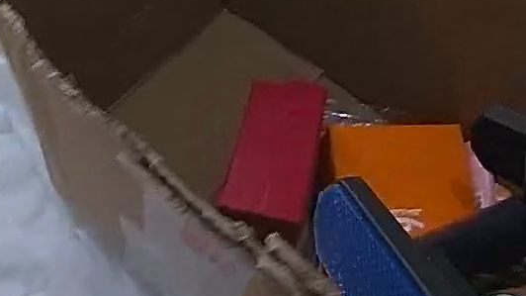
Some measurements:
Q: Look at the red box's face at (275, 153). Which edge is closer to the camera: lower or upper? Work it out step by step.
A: Normal (right, down, forward): [0.05, -0.51, -0.86]
Result: the lower edge
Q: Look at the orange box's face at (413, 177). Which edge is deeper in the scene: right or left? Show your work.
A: Normal (right, down, forward): [0.12, -0.42, -0.90]
Result: the right edge
